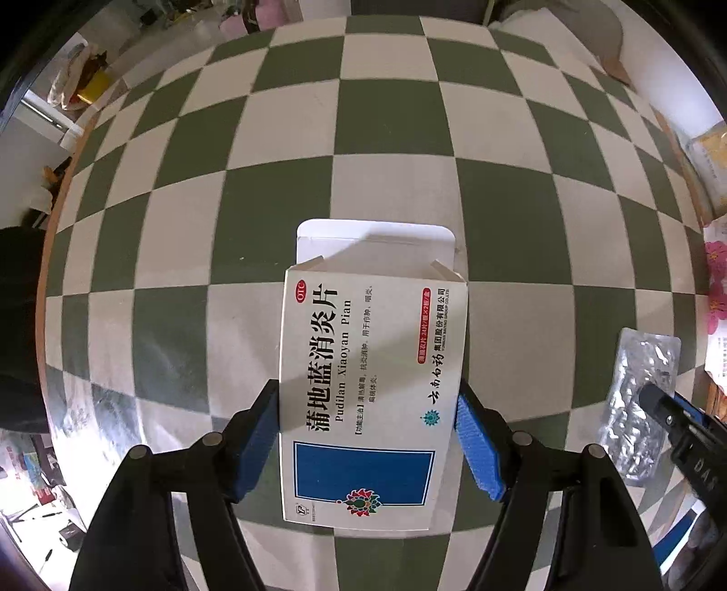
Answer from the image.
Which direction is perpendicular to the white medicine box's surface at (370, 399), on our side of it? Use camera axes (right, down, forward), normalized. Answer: (0.01, -0.08, -1.00)
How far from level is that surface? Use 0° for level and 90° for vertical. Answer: 4°.
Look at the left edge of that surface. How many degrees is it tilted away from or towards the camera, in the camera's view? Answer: 2° towards the camera.
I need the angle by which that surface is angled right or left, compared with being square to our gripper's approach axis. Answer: 0°.
